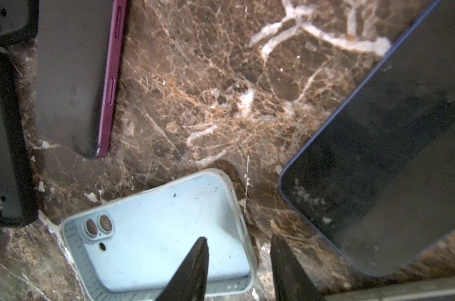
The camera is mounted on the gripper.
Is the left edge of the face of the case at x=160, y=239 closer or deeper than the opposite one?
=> deeper
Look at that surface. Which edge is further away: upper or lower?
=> the lower edge
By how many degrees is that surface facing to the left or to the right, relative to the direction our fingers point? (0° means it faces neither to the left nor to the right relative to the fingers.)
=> to the left by 16°
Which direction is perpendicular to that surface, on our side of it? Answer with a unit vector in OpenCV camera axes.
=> (-0.32, 0.14, -0.94)
